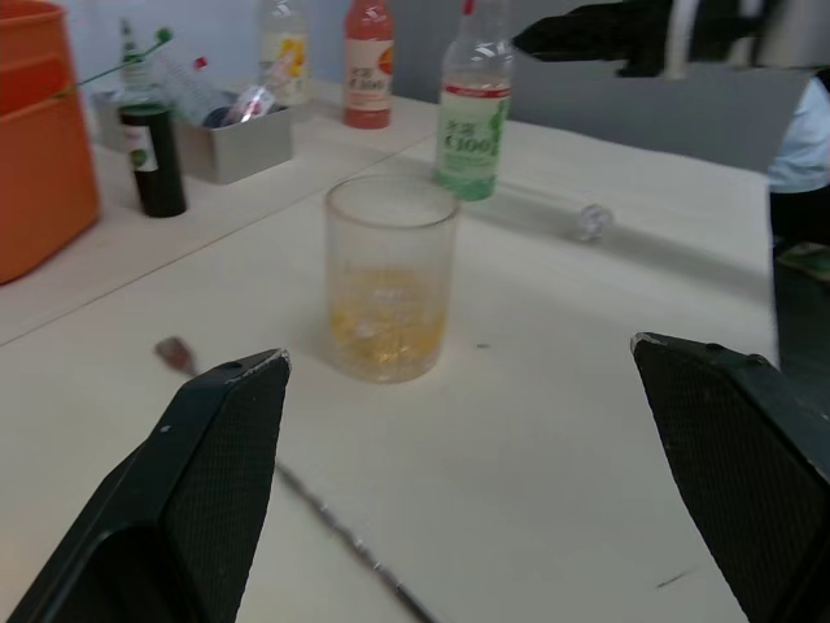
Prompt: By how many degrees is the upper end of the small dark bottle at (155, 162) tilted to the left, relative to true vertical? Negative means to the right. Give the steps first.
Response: Ends: upper (143, 103); lower (166, 217)
Axis, lower to upper (right, down, forward): x=0.09, y=-0.81, z=-0.58
Up: x=0.08, y=-0.81, z=-0.58
Result: 0

